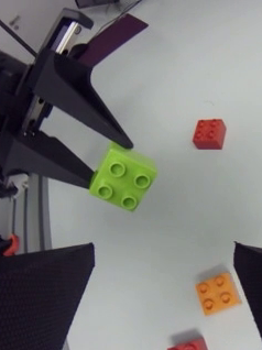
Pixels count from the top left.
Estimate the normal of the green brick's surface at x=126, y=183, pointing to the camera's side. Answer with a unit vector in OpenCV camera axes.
x=0.01, y=0.41, z=-0.91
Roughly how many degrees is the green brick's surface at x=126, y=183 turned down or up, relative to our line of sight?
26° down.
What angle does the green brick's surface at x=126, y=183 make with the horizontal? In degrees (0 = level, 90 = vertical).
65°.
